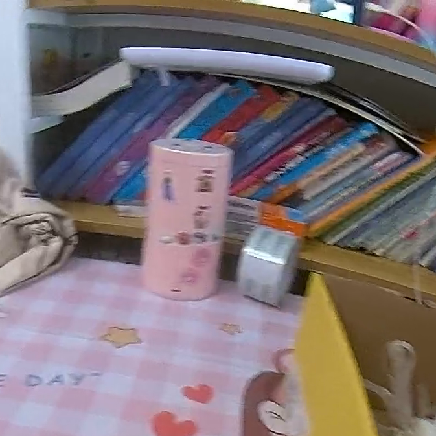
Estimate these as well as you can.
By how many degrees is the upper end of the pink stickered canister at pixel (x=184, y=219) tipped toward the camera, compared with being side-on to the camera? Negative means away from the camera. 18
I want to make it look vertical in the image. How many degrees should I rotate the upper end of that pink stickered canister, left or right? Turn it left by 3°
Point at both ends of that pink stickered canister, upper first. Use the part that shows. (x=187, y=139) and (x=180, y=300)
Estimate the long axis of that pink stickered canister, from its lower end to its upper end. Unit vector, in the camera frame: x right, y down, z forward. (0.09, -0.95, -0.29)
